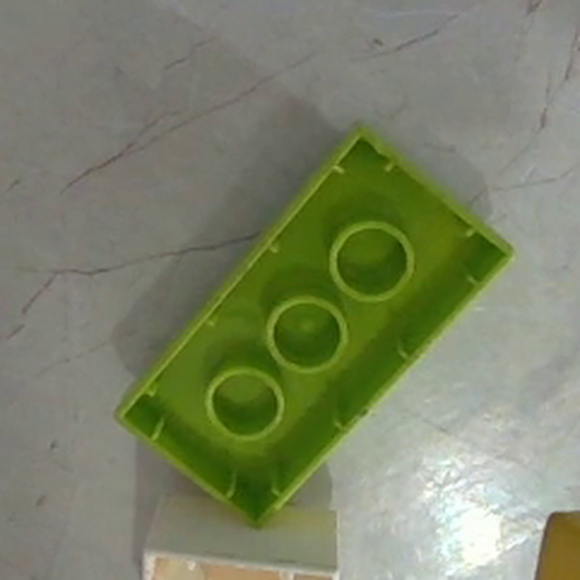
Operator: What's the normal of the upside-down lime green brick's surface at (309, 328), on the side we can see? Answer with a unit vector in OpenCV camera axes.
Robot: (0.00, 0.34, -0.94)
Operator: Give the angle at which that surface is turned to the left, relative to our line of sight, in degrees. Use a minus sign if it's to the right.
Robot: -1
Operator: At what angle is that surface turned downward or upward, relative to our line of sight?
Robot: 22° downward
